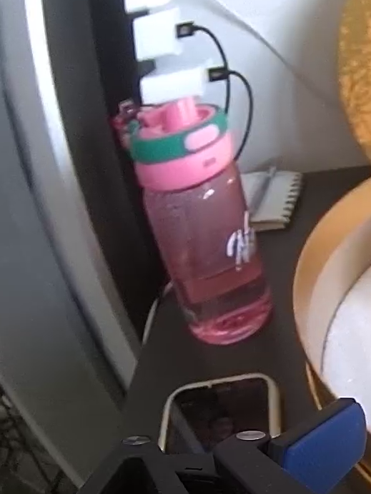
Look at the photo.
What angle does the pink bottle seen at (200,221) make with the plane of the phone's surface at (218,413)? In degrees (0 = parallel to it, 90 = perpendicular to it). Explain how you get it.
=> Ends: upper (175,98); lower (238,341)
Axis, lower to upper (right, down, forward): [-0.28, -0.84, -0.46]
Other normal: [-0.30, -0.83, -0.46]
Result: 89°
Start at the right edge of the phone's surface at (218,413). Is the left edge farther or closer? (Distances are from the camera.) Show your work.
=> Normal (right, down, forward): [-0.30, -0.83, -0.46]
Result: farther
